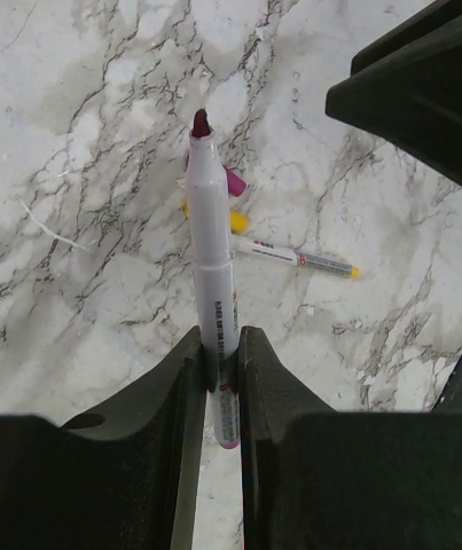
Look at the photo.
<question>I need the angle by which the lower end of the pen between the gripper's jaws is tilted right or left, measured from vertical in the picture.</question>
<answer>Right by 5 deg</answer>
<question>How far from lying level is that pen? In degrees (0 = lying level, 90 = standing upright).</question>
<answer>38 deg</answer>
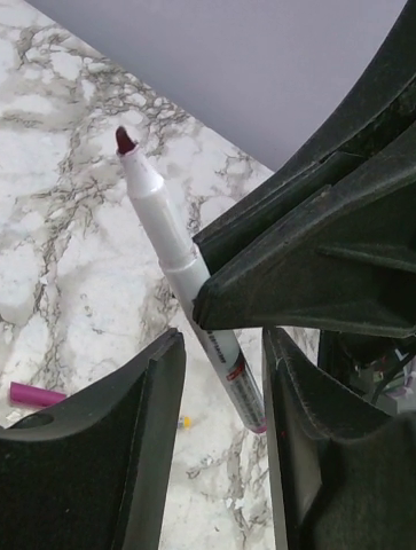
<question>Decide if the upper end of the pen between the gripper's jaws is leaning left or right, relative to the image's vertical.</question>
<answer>Left</answer>
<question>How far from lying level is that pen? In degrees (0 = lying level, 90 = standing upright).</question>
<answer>43 deg</answer>
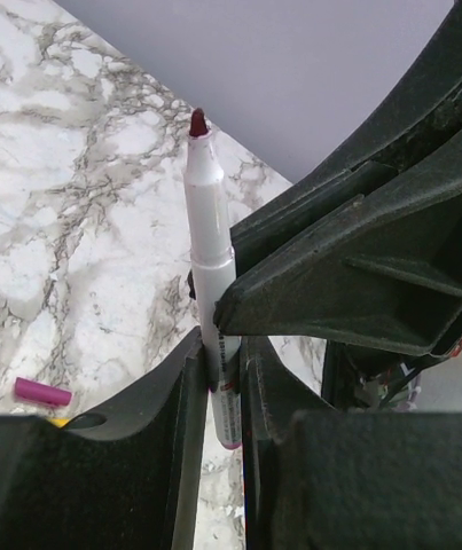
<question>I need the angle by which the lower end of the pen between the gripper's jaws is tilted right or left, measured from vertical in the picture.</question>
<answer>Right by 5 deg</answer>
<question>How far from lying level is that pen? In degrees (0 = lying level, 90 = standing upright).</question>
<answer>51 deg</answer>
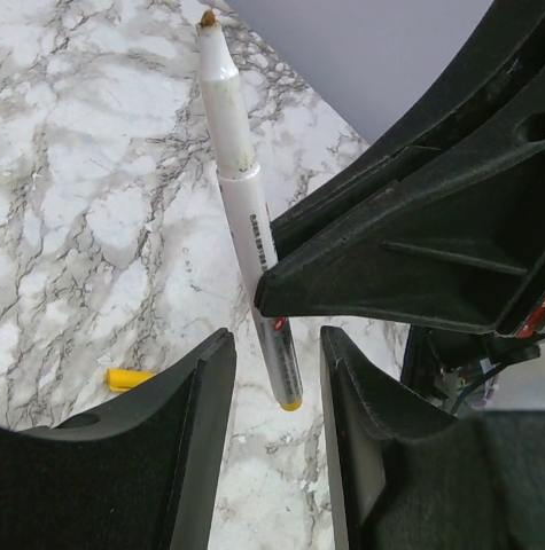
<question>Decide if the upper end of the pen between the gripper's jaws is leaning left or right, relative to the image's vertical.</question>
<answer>Left</answer>
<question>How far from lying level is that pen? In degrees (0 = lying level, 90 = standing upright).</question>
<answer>43 deg</answer>
